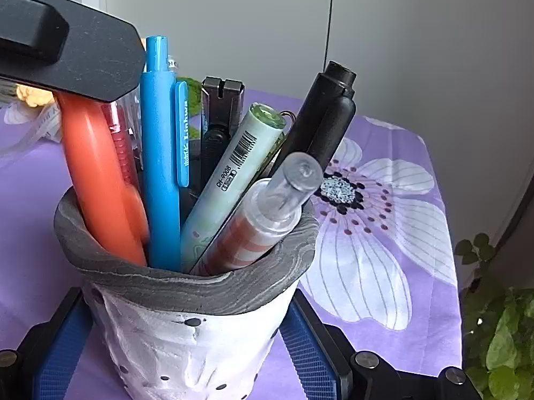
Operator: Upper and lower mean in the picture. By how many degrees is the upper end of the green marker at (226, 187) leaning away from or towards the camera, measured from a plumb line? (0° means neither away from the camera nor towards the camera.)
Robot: 6° away from the camera
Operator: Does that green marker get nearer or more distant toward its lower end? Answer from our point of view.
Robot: more distant
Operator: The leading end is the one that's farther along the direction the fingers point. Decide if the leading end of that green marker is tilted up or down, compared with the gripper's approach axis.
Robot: down
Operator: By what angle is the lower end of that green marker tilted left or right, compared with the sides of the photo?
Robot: 32° left
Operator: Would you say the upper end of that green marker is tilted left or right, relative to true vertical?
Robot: right
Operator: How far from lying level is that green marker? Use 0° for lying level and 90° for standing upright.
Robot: 64°
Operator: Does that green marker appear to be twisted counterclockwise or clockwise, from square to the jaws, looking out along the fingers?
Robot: clockwise
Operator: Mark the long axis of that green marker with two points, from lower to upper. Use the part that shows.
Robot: (176, 265) and (274, 109)
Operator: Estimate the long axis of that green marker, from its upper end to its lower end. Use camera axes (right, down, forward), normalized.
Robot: x=-0.54, y=0.75, z=0.39
